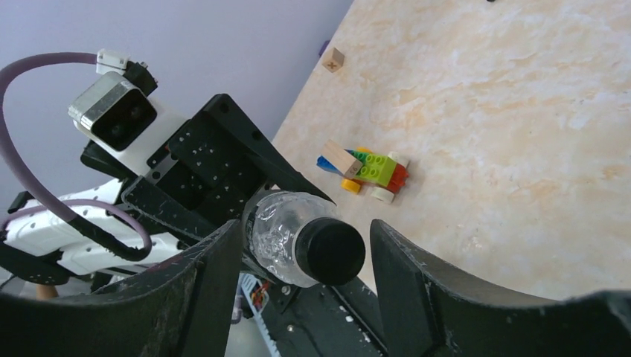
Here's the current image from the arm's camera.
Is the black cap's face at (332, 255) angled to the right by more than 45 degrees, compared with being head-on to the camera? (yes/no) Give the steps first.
Normal (right, down, forward): [0.31, 0.04, -0.95]
Result: no
